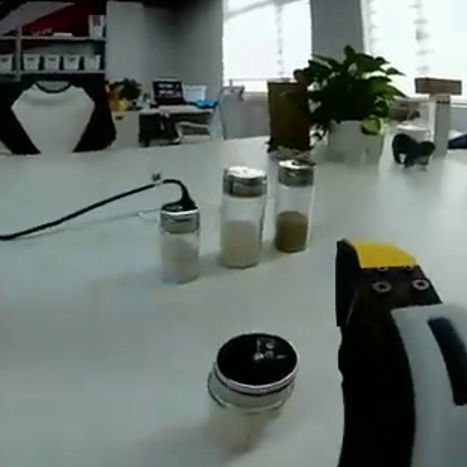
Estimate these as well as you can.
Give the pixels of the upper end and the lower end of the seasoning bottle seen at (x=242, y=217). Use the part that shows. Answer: (x=244, y=167) and (x=239, y=267)
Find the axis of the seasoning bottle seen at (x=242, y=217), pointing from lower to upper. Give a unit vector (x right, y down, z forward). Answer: x=0.03, y=-0.89, z=-0.46
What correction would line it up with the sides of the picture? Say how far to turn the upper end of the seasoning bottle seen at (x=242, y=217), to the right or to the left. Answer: turn it 3 degrees left
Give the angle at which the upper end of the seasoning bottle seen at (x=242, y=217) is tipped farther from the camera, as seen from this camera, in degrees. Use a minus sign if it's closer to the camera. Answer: -25
